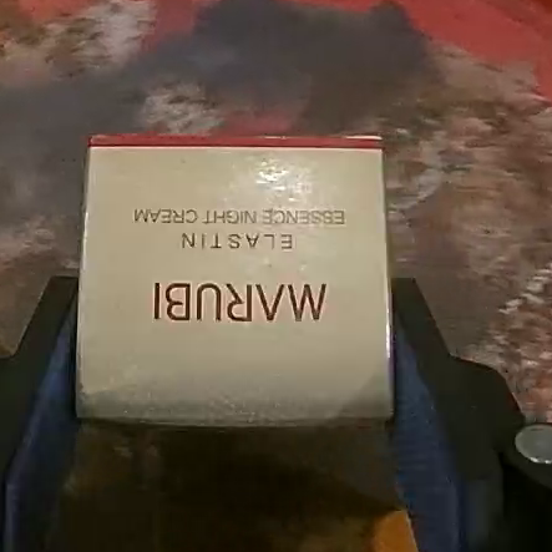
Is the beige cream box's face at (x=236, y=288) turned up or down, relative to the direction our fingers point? up
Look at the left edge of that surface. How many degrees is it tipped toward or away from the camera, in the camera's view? 0 degrees
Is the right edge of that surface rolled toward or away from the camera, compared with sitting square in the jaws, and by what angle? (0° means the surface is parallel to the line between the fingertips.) 1 degree toward the camera
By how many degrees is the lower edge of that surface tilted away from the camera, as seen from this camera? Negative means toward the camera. -13
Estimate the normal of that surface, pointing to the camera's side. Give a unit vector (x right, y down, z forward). [0.05, -0.25, -0.97]
